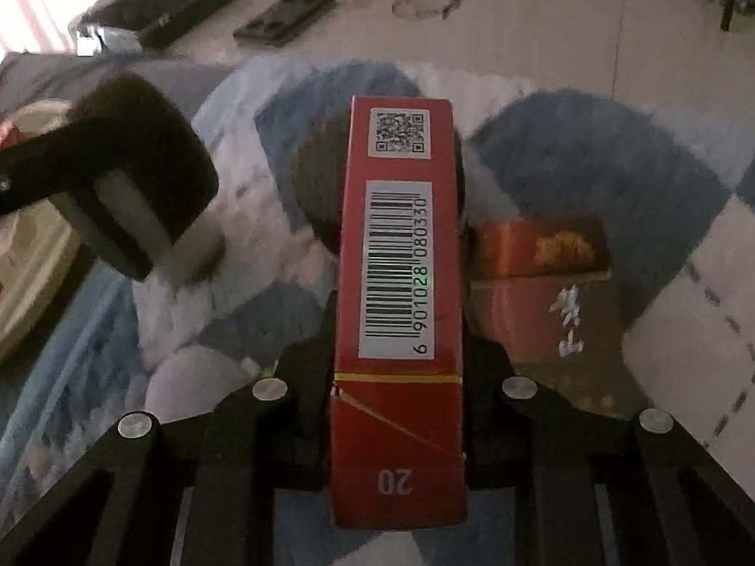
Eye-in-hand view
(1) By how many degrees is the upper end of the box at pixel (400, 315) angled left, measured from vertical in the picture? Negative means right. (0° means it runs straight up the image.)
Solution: -1
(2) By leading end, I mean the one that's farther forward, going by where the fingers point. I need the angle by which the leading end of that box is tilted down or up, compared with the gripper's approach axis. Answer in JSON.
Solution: {"direction": "up", "degrees": 44}
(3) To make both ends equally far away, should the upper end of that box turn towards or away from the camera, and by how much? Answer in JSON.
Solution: {"turn": "towards", "degrees": 17}
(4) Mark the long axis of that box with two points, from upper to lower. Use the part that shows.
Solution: (402, 97) and (396, 529)
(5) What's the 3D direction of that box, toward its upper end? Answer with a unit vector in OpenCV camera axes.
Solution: [0.03, -0.95, 0.30]
